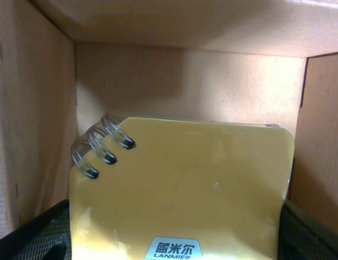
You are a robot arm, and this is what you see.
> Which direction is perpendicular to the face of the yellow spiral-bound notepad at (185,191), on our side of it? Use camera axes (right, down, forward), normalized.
x=0.01, y=0.07, z=-1.00
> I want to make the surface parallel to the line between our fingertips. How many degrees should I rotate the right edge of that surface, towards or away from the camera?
Turn it towards the camera by 2 degrees.
